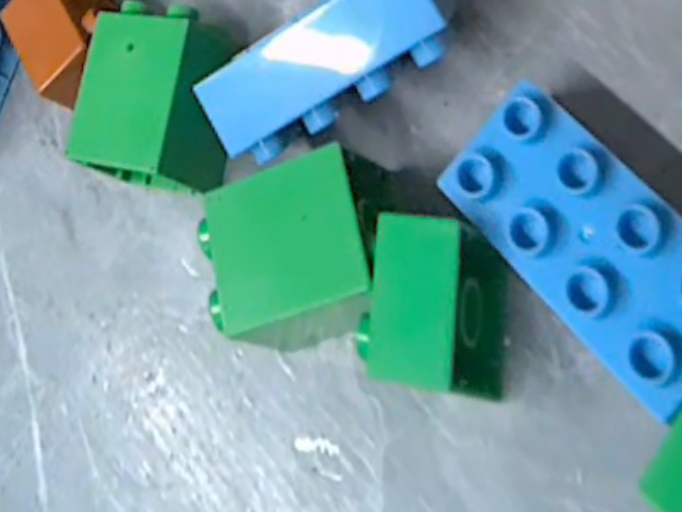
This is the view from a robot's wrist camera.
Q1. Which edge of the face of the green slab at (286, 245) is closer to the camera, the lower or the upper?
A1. Lower

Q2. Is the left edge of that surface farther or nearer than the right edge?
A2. Farther

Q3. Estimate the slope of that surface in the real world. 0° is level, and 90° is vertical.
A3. 1 deg

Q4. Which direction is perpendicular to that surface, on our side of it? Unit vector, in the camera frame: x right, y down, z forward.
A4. [-0.43, -0.14, -0.89]

